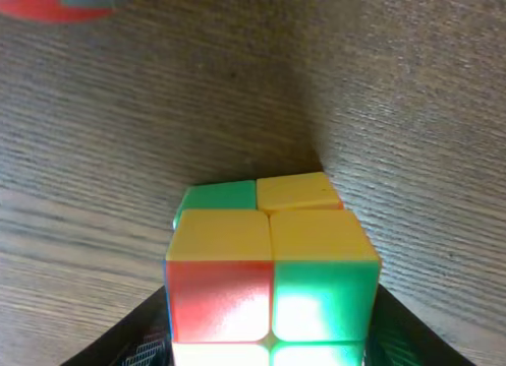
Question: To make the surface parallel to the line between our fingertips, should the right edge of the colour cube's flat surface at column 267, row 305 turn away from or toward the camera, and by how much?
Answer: Turn it 2° toward the camera.

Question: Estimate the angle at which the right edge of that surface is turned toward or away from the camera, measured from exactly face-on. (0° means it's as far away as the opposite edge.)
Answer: 3° away.

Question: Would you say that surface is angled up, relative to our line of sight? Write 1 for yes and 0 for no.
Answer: 0

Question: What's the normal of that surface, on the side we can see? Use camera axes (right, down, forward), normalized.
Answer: (0.00, 0.33, -0.95)

